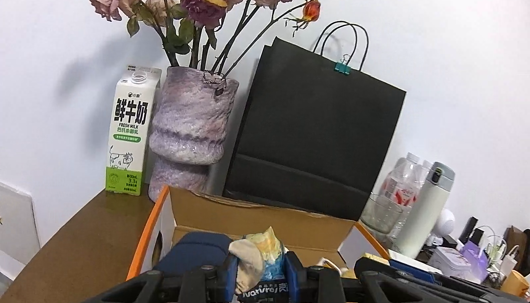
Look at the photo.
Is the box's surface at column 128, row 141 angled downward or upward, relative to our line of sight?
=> down
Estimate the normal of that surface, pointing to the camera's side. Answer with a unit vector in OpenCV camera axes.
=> (0.28, 0.26, -0.92)
